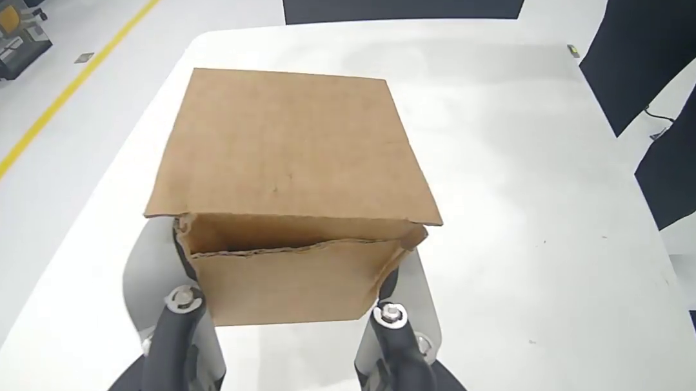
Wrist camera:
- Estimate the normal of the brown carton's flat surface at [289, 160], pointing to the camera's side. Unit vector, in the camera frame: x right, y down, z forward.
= [0.21, -0.67, -0.71]
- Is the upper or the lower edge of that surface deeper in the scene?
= Upper.
